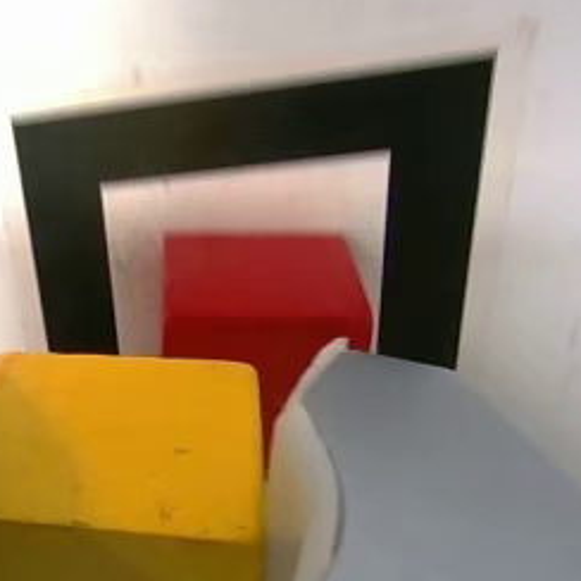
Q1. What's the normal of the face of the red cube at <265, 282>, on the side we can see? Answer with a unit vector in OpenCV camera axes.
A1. x=0.08, y=-0.89, z=-0.44

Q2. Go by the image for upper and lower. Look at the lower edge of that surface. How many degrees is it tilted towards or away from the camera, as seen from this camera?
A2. 64 degrees towards the camera

